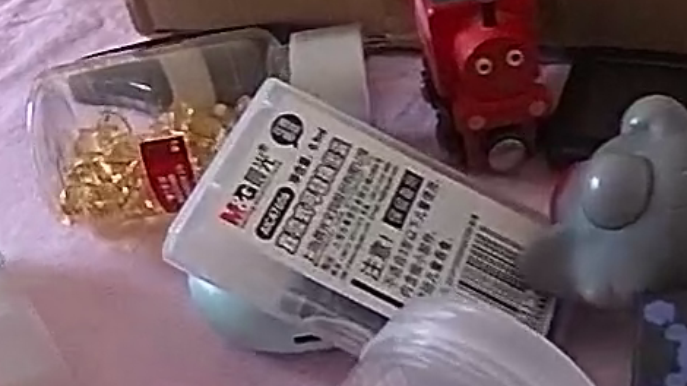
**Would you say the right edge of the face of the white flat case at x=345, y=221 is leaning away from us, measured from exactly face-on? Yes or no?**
yes

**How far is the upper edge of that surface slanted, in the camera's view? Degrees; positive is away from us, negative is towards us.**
37

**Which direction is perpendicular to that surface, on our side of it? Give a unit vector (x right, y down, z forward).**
(0.29, -0.60, -0.75)

